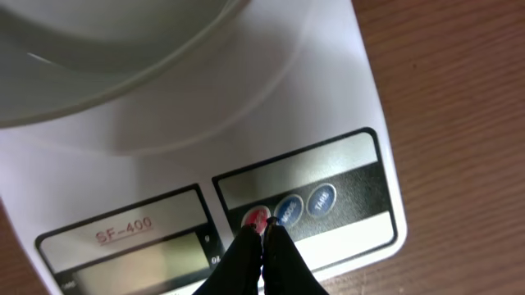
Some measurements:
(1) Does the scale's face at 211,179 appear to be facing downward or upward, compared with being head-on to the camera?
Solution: downward
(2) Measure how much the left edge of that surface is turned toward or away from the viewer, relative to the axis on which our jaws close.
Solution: toward the viewer by 5 deg
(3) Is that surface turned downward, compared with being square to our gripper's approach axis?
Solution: no
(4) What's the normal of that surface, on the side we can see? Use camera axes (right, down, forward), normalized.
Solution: x=0.08, y=0.18, z=-0.98
